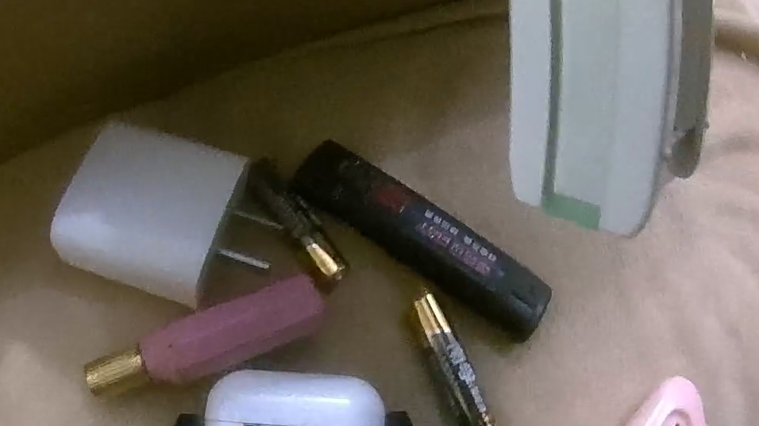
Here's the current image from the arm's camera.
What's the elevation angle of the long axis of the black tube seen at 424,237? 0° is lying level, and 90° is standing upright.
2°
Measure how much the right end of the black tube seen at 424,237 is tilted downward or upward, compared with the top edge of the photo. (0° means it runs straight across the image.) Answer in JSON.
{"direction": "down", "degrees": 34}
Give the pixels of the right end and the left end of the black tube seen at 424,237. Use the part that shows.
541,322 and 302,159
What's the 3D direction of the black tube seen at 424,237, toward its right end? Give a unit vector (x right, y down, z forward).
(0.83, 0.55, -0.09)
